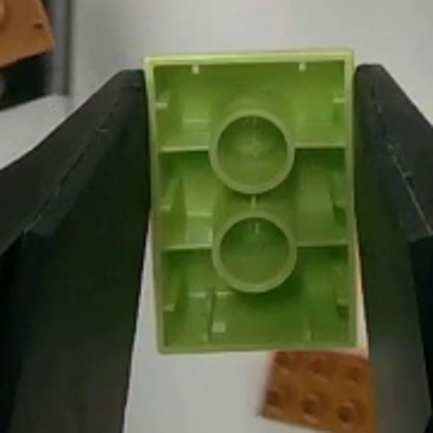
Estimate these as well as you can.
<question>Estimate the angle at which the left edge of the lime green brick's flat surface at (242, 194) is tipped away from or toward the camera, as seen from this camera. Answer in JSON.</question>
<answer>{"direction": "toward", "degrees": 3}</answer>
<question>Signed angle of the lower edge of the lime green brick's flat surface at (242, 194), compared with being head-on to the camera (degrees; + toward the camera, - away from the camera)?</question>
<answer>-15</answer>
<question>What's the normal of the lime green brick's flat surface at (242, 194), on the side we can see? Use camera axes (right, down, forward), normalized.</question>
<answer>(0.02, 0.28, -0.96)</answer>
